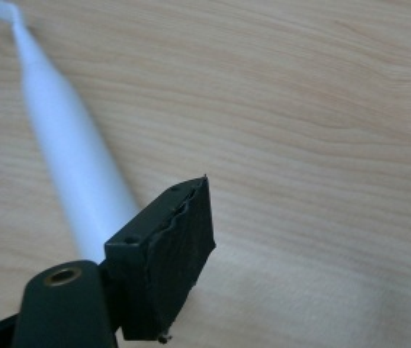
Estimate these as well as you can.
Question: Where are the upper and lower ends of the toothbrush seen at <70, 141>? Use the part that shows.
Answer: <4, 0> and <119, 253>

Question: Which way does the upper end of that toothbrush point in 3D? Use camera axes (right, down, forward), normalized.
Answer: x=-0.44, y=-0.68, z=0.58

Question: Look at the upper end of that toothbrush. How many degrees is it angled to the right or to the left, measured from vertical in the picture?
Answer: to the left by 24°

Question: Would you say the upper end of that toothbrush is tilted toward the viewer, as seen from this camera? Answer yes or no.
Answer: no

